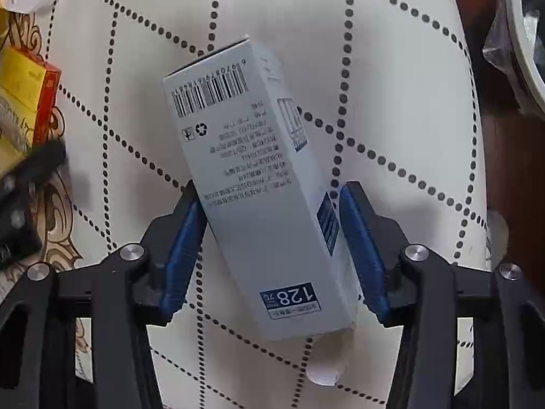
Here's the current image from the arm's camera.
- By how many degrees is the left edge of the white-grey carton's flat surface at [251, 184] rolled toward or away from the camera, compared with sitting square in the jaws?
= 12° away.
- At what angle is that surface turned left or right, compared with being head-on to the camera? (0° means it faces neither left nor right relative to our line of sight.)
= 16° left.
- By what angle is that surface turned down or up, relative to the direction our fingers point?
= 17° up.
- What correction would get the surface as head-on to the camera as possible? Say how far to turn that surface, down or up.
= Turn it 12° up.
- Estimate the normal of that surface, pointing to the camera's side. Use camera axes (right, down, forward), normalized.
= x=-0.21, y=0.26, z=-0.94
